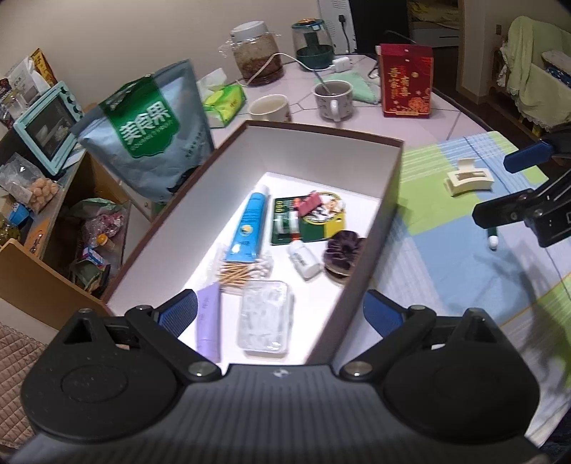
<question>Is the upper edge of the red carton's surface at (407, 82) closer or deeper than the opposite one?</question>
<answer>closer</answer>
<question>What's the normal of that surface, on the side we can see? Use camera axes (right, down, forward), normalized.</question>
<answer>(-0.21, 0.83, -0.52)</answer>
